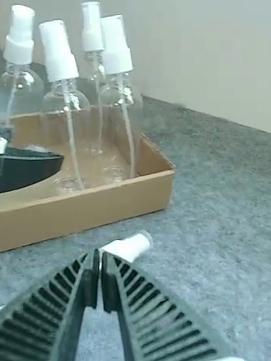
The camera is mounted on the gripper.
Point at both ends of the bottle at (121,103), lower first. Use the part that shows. (129,181) and (113,15)
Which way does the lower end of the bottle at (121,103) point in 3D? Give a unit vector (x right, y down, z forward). [0.07, 0.83, 0.55]
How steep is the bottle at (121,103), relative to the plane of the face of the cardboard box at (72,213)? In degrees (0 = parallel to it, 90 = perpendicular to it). 8 degrees
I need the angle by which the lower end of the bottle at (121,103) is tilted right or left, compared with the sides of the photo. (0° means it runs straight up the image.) 5 degrees right
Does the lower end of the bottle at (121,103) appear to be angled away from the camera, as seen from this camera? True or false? True
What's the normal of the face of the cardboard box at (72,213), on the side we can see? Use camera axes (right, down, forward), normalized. [0.41, 0.59, -0.69]
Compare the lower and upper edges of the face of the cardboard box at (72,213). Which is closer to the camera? The upper edge
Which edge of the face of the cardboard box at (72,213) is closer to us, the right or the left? The left edge
